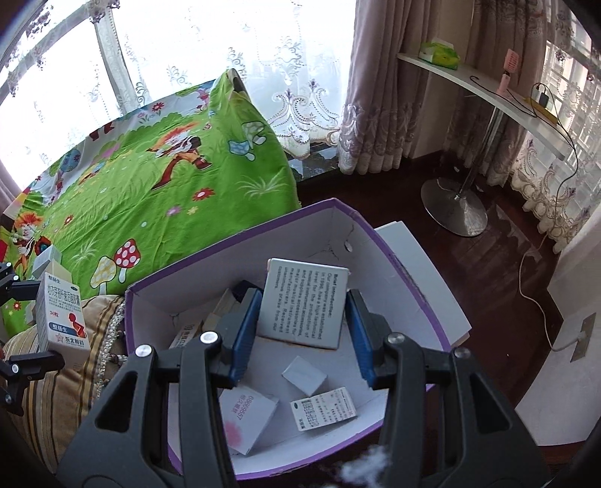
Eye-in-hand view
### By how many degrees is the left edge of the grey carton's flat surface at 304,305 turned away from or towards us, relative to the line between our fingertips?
4 degrees away

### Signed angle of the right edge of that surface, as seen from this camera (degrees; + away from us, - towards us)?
-4

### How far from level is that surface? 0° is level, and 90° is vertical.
12 degrees

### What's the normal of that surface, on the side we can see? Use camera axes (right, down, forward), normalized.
(-0.09, -0.37, -0.93)

